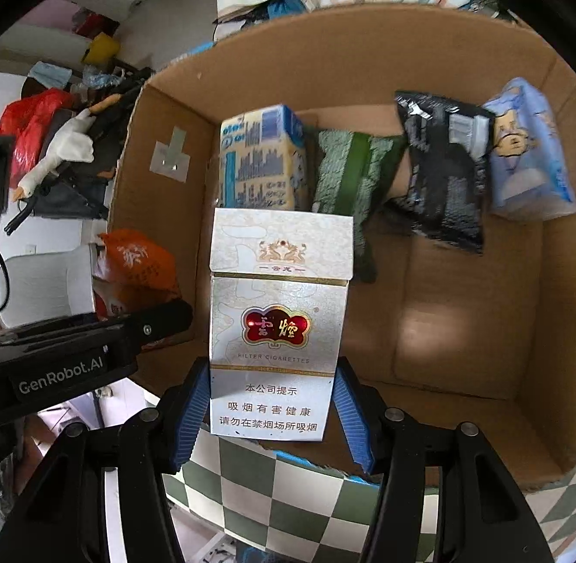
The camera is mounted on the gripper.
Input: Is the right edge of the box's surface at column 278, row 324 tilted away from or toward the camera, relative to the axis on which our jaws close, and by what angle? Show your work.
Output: Normal (right, down, forward): (0.05, 0.09, -0.99)
Line between the fingertips: (1.00, 0.00, 0.07)
Result: 1 degree toward
